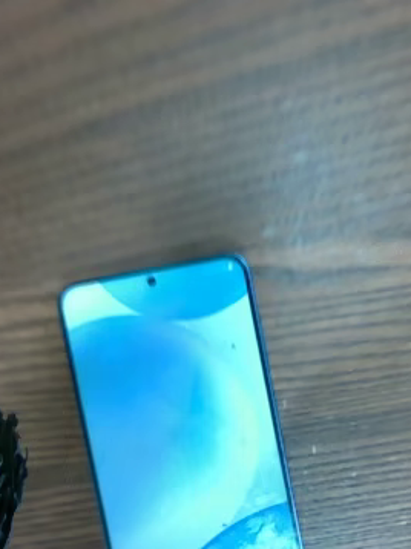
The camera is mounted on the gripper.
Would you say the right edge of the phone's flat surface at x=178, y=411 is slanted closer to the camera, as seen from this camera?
yes

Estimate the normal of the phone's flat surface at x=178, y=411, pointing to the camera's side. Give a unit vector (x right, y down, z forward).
(-0.09, 0.00, -1.00)

